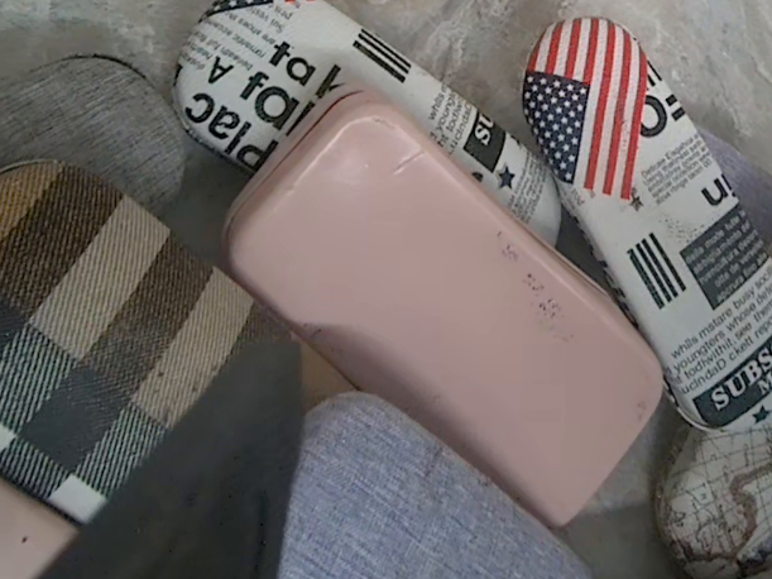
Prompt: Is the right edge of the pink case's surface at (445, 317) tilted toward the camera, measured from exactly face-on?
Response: No.

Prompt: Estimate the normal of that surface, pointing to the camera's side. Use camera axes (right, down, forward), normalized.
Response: x=0.26, y=0.31, z=-0.92

